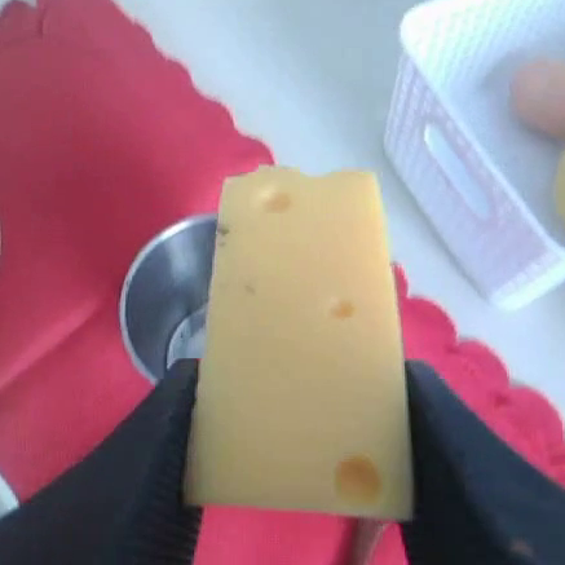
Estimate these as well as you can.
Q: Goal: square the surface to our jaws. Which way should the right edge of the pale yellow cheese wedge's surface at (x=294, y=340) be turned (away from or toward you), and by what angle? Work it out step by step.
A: Normal (right, down, forward): [-0.05, -0.57, -0.82]
Line between the fingertips: [1.00, 0.02, 0.00]
Result: Turn it 3 degrees away from me
